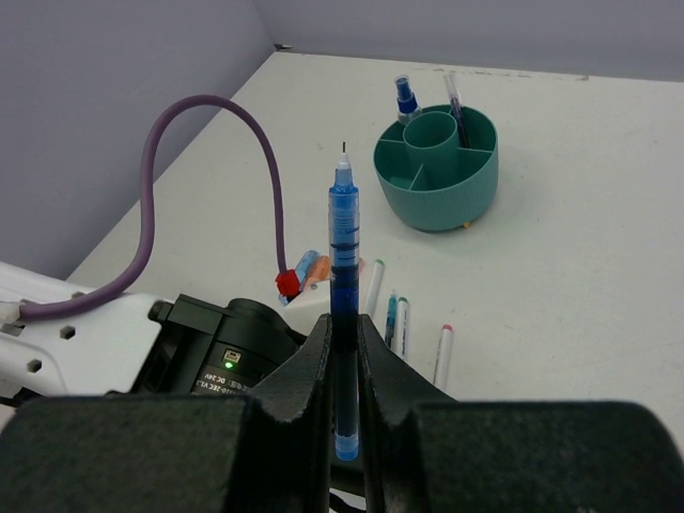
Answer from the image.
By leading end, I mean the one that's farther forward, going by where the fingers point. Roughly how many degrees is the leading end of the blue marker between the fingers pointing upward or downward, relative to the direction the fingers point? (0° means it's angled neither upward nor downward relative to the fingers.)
58° up

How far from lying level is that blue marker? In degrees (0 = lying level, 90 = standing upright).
49°

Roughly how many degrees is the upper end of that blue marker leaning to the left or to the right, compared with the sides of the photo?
0°

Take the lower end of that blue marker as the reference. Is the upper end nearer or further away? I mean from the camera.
nearer

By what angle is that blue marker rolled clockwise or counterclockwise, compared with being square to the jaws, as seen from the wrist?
0°

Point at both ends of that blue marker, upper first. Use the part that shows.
(343,144) and (346,460)

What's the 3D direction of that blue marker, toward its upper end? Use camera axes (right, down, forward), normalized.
x=-0.01, y=-0.95, z=-0.31

